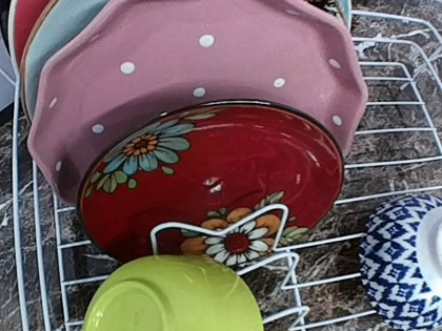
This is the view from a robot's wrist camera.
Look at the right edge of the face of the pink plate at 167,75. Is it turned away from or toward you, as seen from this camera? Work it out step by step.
Normal (right, down, forward): (0.21, 0.74, -0.63)
Result: away from me

